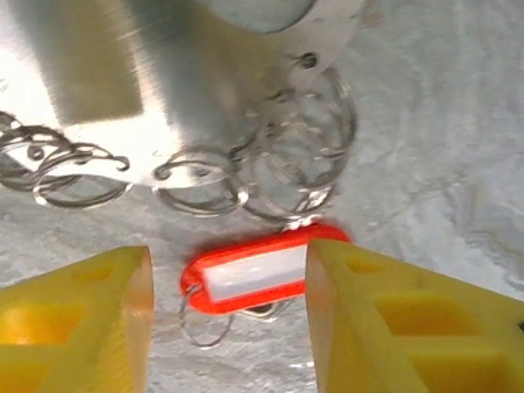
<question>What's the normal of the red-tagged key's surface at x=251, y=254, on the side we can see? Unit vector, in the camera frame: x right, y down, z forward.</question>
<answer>(0.20, 0.64, -0.75)</answer>
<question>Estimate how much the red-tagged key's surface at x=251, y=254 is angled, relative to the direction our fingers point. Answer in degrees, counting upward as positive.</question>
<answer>-1</answer>
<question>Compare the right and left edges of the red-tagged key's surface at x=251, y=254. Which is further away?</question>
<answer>Right</answer>
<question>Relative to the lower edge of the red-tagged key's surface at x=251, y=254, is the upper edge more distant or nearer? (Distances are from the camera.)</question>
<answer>Nearer</answer>
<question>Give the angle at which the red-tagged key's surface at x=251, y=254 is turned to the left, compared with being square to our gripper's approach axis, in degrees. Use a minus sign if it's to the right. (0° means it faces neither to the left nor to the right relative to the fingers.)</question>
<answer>-8</answer>
